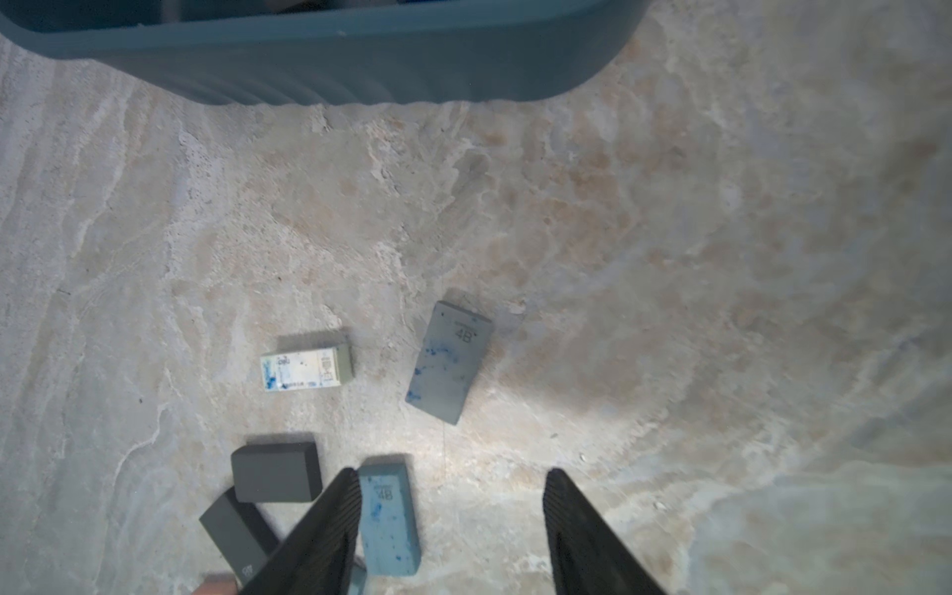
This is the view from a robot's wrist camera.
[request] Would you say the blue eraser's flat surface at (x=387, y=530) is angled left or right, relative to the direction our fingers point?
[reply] left
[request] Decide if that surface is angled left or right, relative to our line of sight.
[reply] left
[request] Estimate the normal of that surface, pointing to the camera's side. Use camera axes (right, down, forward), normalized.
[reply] x=-0.16, y=0.06, z=-0.98
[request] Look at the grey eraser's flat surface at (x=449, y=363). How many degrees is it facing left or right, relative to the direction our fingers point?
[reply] left by 15°
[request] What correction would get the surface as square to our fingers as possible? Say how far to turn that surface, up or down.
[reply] turn it down by 23°
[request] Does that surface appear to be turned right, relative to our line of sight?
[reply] nope
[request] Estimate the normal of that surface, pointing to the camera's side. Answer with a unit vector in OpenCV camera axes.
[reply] x=-0.18, y=0.06, z=-0.98
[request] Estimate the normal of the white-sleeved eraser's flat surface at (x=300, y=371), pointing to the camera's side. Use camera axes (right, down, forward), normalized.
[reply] x=-0.18, y=0.07, z=-0.98
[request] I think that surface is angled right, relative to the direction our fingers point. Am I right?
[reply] nope
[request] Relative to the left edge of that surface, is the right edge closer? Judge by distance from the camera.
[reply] yep
